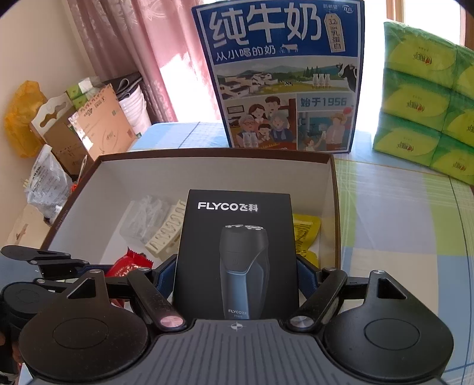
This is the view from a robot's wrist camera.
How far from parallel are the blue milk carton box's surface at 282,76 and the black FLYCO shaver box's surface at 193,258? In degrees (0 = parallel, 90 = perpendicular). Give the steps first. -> Normal (right, down, forward): (-0.04, 0.76, -0.65)
Other normal: (-0.01, -0.59, -0.81)
Result: 86°
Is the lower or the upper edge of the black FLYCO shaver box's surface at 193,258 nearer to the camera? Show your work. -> Normal (right, down, forward): (-0.01, -0.59, -0.81)
Result: the lower edge
